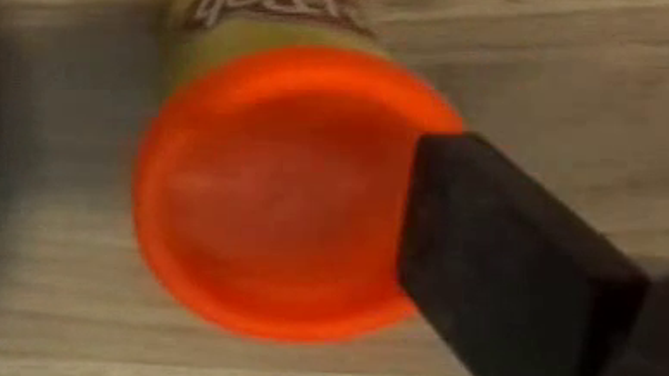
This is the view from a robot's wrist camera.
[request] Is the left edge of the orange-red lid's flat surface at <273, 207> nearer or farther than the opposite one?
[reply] Nearer.
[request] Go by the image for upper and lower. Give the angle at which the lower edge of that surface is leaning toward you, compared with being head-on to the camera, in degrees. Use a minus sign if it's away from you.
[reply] -36
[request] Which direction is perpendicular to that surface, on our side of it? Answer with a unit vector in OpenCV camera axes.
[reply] (0.23, 0.56, -0.80)
